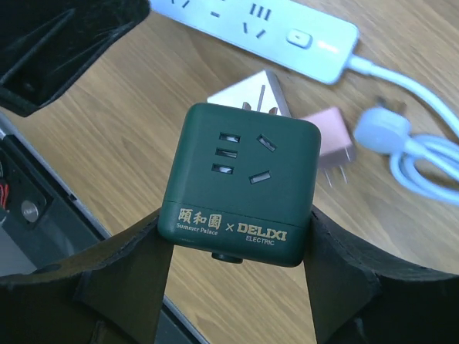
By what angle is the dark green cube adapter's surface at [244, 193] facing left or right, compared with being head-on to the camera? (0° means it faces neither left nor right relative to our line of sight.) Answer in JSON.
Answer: {"direction": "none", "degrees": 0}
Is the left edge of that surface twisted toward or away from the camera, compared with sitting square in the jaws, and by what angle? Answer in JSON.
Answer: {"direction": "toward", "degrees": 1}
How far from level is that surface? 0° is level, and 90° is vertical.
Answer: 30 degrees
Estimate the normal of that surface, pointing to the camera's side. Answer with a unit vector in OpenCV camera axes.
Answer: (-0.05, -0.15, -0.99)
